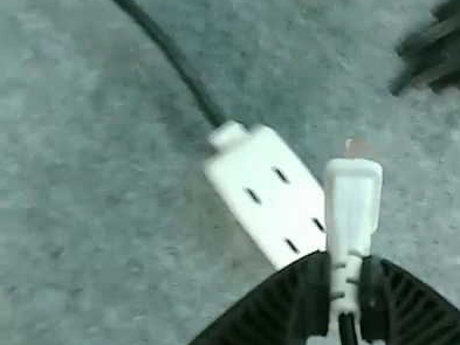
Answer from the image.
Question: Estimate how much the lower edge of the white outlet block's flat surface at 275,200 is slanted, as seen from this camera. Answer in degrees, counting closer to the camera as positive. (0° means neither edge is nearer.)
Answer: 1

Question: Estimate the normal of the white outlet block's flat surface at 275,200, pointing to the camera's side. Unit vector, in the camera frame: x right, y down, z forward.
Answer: [-0.14, -0.06, -0.99]

